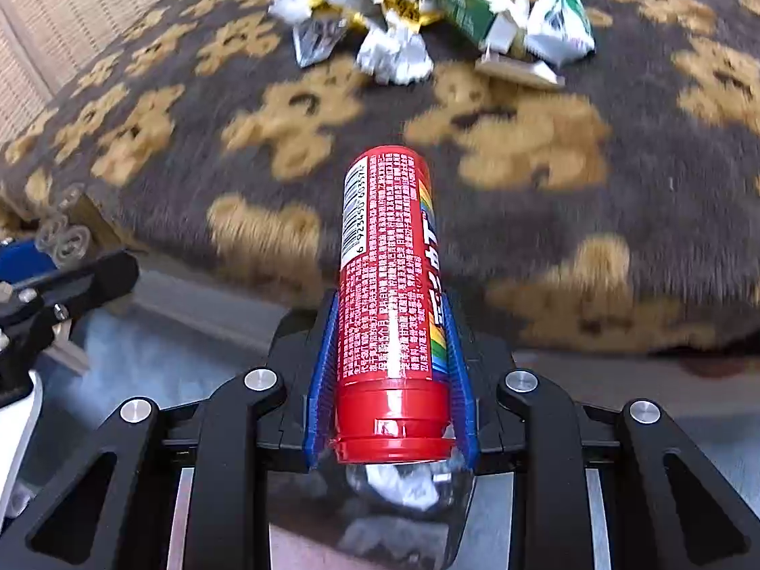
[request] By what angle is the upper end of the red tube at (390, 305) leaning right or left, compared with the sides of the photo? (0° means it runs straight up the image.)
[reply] 1° left
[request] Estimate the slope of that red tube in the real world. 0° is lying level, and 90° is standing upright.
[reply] 4°
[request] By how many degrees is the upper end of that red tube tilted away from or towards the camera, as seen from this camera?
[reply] 27° away from the camera
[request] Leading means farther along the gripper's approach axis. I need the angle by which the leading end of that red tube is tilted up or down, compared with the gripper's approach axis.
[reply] 37° up
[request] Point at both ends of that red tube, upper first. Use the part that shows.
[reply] (386, 146) and (393, 463)
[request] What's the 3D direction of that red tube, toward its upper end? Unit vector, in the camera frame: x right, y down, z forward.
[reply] (-0.01, -0.90, 0.44)
